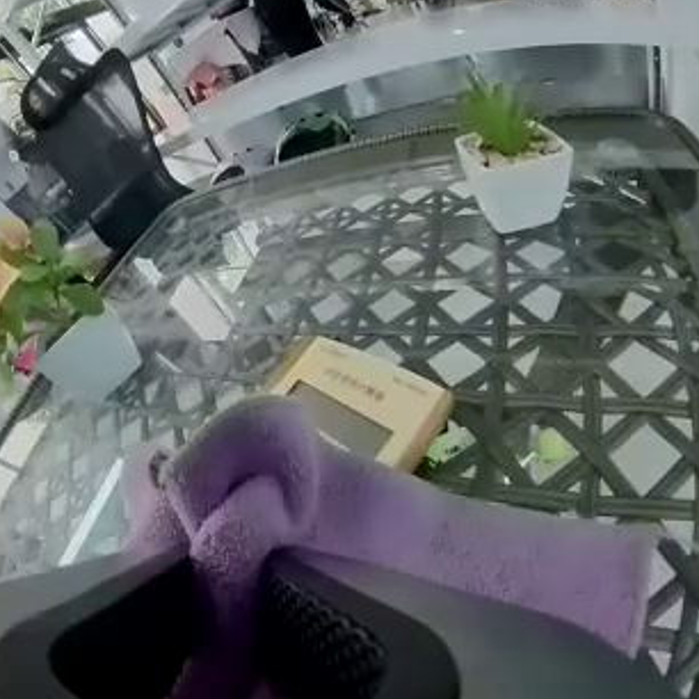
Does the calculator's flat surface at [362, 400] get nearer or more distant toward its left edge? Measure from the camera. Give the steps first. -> Normal (right, down, forward): (-0.28, -0.57, -0.77)
Result: More distant
